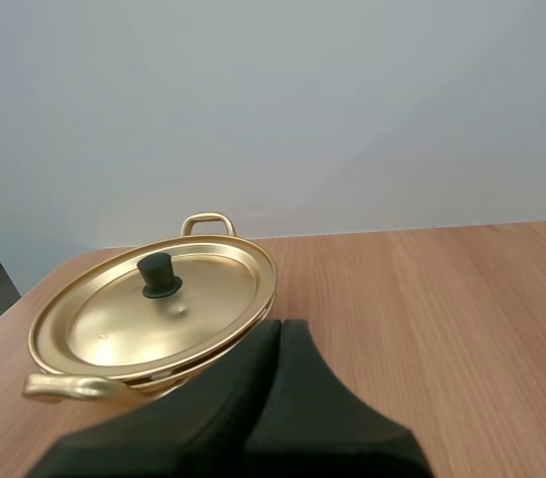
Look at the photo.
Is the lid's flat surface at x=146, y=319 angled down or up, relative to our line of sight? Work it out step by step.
Normal (right, down, forward): (-0.15, -0.88, -0.45)
Result: Up.
